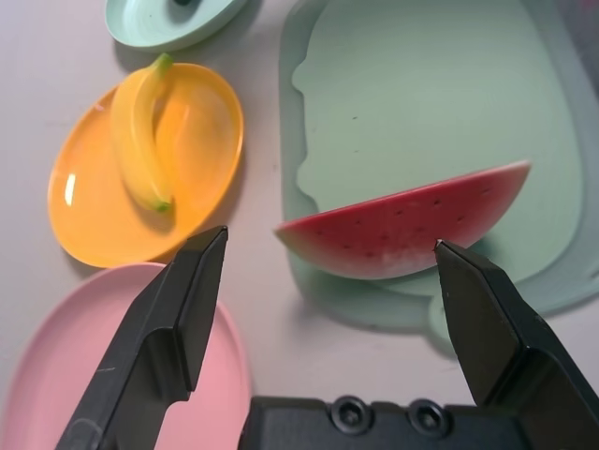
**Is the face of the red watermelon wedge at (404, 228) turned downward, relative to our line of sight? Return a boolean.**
True

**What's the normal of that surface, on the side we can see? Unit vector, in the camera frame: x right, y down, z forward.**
x=0.03, y=0.67, z=-0.74

